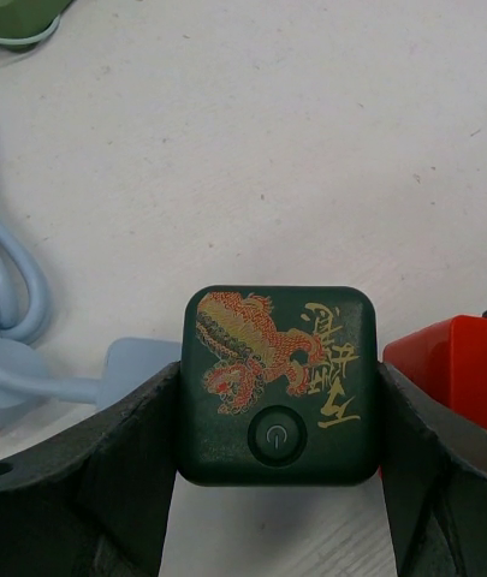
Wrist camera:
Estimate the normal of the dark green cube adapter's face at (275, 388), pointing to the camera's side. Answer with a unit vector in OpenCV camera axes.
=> [-0.11, -0.30, -0.95]
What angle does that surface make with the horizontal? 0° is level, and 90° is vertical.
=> 8 deg
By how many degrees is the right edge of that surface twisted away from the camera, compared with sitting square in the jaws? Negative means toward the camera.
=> 0
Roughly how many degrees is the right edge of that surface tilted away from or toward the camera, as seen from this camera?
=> Toward by 3 deg
